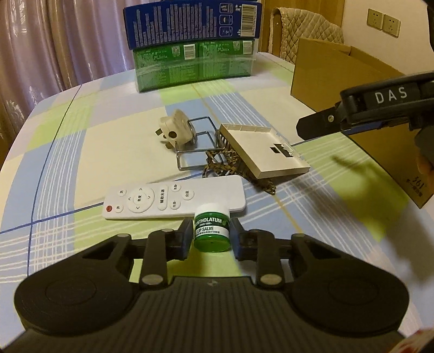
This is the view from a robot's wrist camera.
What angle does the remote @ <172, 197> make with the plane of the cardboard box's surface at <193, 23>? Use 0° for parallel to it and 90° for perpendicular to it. 13 degrees
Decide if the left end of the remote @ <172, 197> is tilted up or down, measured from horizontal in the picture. Down
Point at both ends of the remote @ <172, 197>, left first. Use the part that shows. <101, 208> and <243, 185>
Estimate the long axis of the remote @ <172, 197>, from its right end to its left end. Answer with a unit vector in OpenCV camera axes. (-0.98, 0.17, -0.04)
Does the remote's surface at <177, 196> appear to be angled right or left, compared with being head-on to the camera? Left
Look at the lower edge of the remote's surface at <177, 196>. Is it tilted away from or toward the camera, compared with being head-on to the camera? Toward
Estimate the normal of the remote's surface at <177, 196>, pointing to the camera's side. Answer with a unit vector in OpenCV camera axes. (-0.07, -0.63, -0.77)
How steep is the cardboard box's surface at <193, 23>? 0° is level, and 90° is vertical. 90 degrees
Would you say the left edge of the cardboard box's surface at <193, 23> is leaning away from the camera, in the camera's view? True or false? False
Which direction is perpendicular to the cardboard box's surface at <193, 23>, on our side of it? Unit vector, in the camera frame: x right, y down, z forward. (0.37, 0.71, -0.60)
